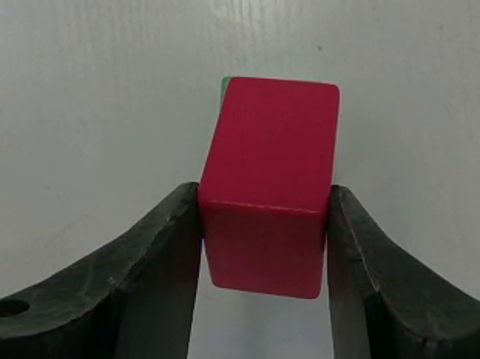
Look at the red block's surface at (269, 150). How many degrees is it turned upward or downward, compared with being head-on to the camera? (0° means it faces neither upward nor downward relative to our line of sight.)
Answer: up by 40 degrees
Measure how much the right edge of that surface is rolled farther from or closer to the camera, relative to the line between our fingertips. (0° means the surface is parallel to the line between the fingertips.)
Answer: closer by 1 degree
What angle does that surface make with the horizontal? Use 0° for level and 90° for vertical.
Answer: 46 degrees
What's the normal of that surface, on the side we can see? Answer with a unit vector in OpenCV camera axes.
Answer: [-0.07, -0.61, -0.79]
